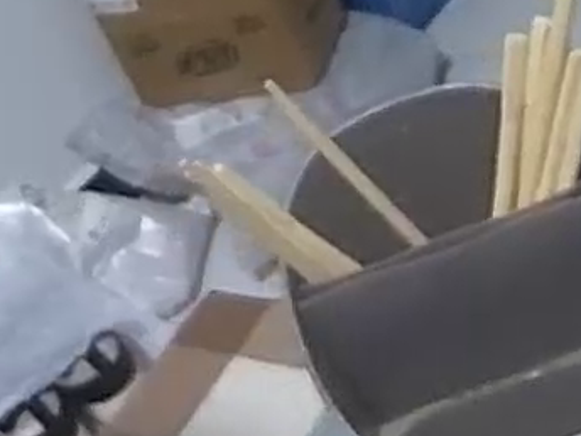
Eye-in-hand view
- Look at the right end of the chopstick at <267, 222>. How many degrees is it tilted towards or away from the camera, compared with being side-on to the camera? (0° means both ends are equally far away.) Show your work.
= Ends: right <349, 282>; left <187, 161>
Axis, left to right (right, down, forward): (0.72, 0.56, 0.40)
Result: Away from the camera by 23 deg.
